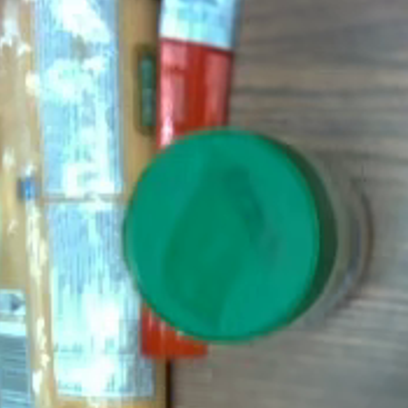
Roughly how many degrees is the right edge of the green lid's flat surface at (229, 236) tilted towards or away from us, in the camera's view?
Towards by 20°.
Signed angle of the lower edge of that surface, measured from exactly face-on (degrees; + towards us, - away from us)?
1
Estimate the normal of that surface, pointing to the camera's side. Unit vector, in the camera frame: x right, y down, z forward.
(-0.38, -0.05, -0.92)
